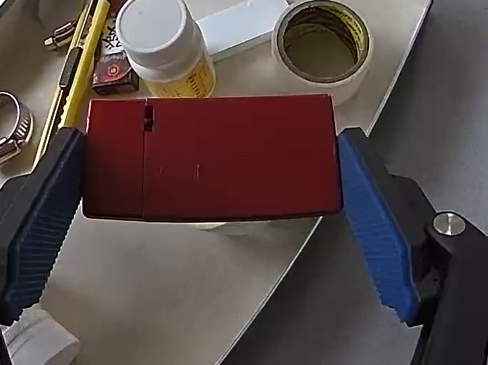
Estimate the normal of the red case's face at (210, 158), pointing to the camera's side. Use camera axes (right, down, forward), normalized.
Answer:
[0.05, -0.12, -0.99]
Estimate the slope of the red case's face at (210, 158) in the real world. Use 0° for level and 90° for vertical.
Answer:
8°
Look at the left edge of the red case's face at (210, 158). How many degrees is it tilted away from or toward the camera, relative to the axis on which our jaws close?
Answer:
1° away from the camera
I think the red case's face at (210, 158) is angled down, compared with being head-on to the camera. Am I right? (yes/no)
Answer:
no
